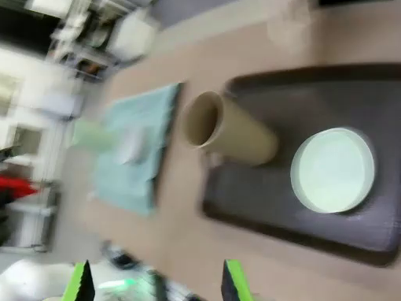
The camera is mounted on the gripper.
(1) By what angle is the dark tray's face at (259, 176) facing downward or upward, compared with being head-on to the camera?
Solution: 12 degrees upward
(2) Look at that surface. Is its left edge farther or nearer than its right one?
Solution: farther
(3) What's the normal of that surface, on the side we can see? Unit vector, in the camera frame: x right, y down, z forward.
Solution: x=-0.69, y=-0.23, z=-0.68
